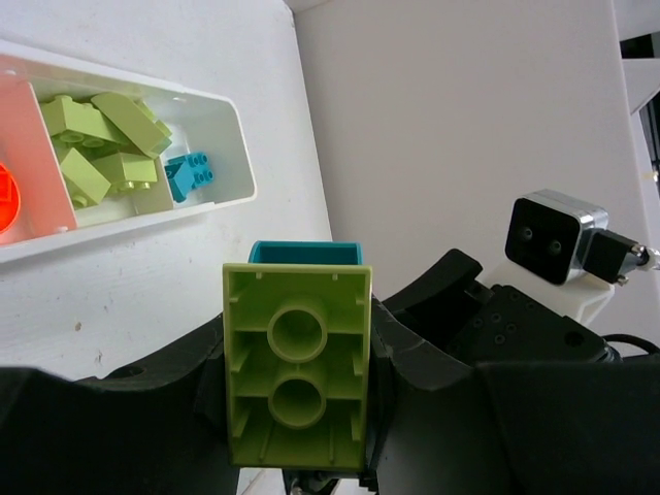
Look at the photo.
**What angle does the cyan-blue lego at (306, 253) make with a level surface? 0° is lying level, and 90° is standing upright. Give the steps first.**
Ends: right (362, 253); left (249, 252)
Axis, left to right (right, down, forward): (1.00, 0.01, -0.09)
Up: (0.93, -0.16, -0.32)
Result: 73 degrees

